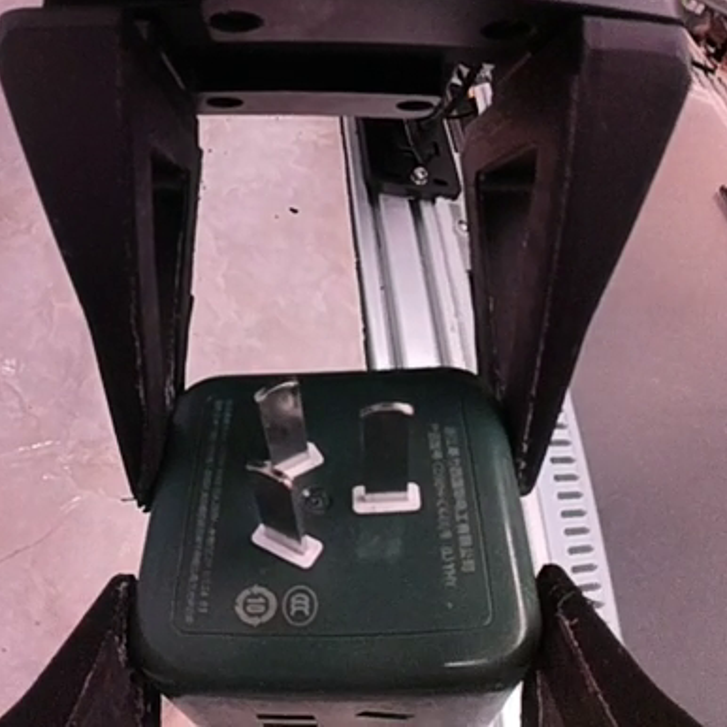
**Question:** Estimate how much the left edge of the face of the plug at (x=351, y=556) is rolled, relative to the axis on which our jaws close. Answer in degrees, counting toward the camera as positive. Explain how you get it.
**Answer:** Normal (right, down, forward): [-0.02, -0.63, -0.78]
Line between the fingertips: [1.00, -0.03, 0.05]
Result: -3

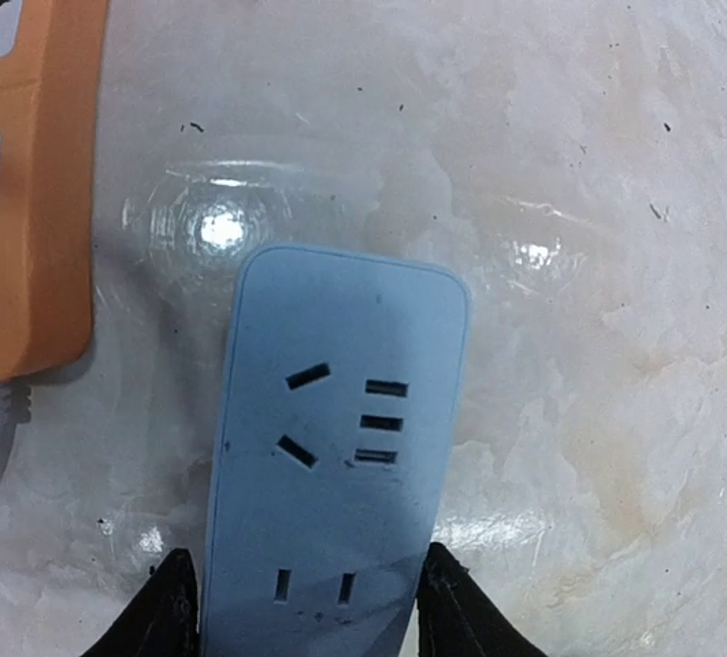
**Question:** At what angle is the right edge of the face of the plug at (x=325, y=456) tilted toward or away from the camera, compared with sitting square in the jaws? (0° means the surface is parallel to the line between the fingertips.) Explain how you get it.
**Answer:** Normal (right, down, forward): [0.21, 0.01, -0.98]
Line between the fingertips: [0.99, -0.02, 0.13]
Result: 5 degrees away

